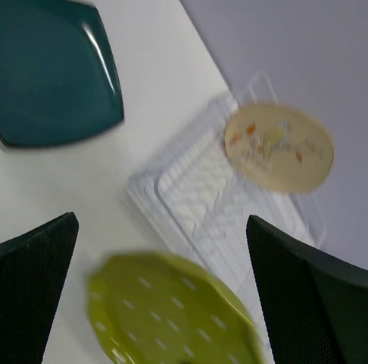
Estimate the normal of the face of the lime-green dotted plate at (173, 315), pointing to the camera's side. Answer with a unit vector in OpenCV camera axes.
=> x=-0.38, y=0.25, z=-0.89
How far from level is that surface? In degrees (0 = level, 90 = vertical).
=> 64°
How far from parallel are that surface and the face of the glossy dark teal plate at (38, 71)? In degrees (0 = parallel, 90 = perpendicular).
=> 64°
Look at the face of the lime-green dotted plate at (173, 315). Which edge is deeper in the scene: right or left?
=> the left edge
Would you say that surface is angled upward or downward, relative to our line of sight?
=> downward
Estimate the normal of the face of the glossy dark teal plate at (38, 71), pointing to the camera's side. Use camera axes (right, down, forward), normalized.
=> x=0.64, y=-0.04, z=-0.77
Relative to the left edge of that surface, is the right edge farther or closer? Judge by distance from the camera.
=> farther
